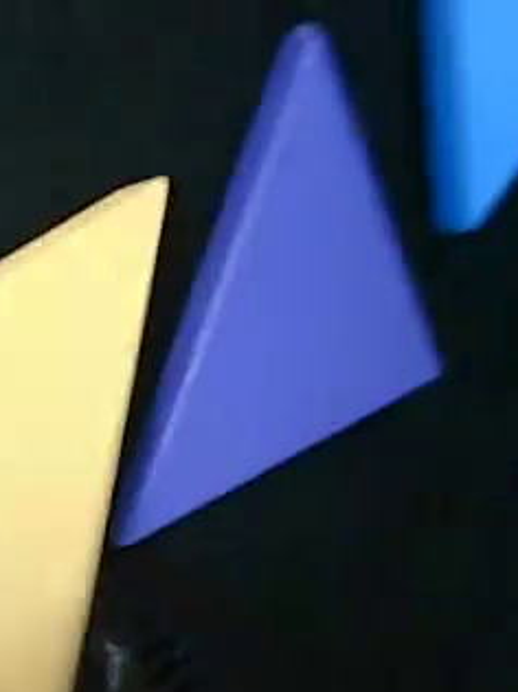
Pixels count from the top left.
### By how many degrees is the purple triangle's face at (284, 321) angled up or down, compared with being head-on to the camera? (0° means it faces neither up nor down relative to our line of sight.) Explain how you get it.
Normal (right, down, forward): (0.39, 0.19, -0.90)
Result: down by 11°

